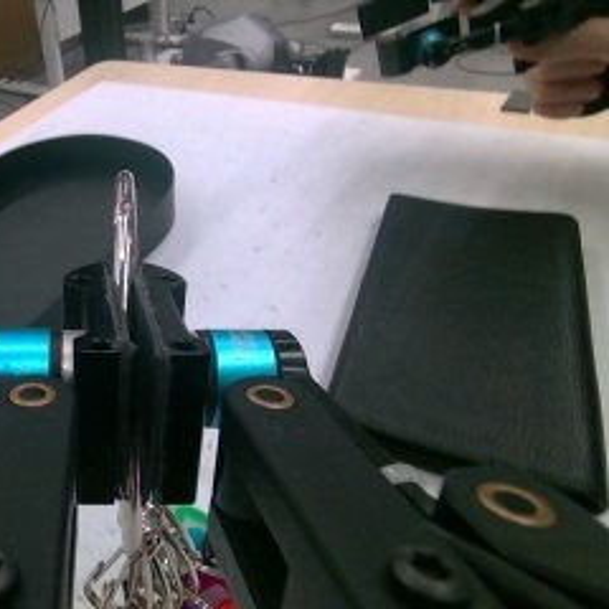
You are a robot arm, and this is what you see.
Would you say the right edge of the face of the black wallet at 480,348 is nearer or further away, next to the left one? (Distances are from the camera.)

further away

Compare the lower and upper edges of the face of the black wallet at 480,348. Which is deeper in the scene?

upper

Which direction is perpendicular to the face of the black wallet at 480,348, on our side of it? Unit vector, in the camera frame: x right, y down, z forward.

[0.11, -0.75, -0.66]

